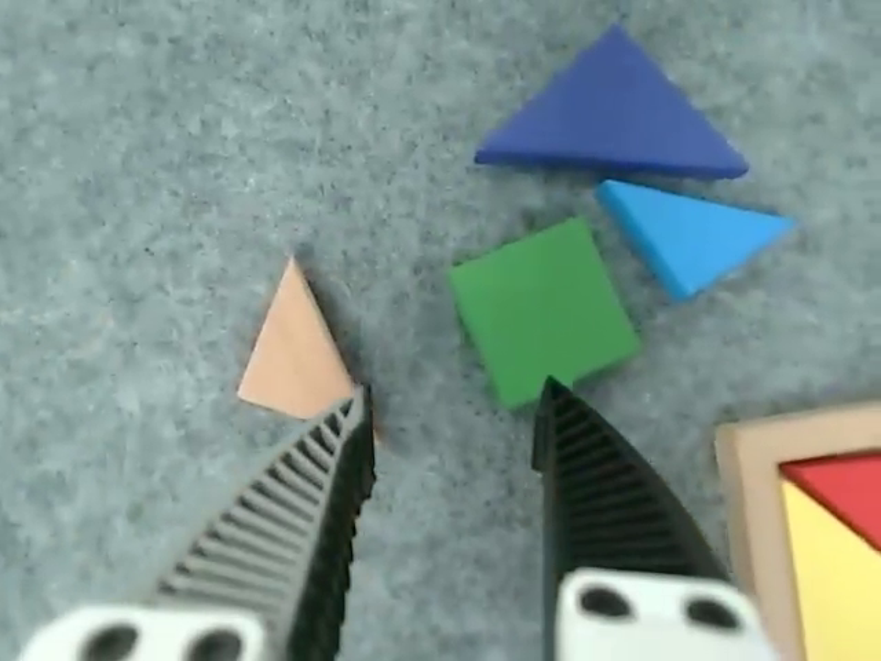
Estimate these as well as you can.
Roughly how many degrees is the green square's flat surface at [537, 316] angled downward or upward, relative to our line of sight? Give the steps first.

Normal (right, down, forward): x=0.07, y=-0.08, z=-0.99
Result: Up by 6 degrees.

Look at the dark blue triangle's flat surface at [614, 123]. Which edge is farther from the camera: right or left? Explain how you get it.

Normal (right, down, forward): x=0.09, y=-0.08, z=-0.99
Result: Right.

